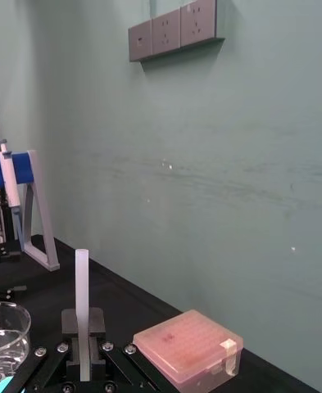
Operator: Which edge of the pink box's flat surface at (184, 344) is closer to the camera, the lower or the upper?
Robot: the lower edge
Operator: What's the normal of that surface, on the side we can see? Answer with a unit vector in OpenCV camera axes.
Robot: x=0.03, y=-0.96, z=-0.26
